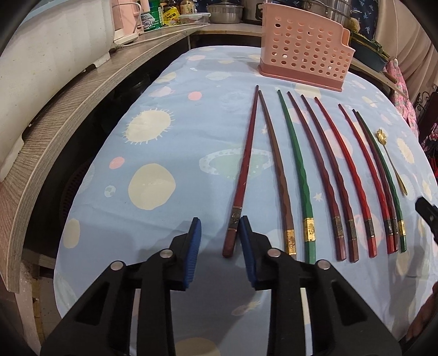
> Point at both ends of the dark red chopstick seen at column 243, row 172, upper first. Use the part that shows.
column 257, row 85 and column 226, row 257
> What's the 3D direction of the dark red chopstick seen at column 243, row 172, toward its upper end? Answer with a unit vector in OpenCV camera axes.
[0.23, -0.83, 0.50]
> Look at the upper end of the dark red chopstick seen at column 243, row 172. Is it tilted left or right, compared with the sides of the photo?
Right.
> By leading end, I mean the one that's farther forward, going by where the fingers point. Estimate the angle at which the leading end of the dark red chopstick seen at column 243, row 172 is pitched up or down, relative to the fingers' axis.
44 degrees up.
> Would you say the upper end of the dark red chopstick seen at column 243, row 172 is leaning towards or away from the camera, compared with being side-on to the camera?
Away from the camera.
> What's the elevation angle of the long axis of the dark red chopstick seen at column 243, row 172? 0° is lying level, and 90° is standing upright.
0 degrees.
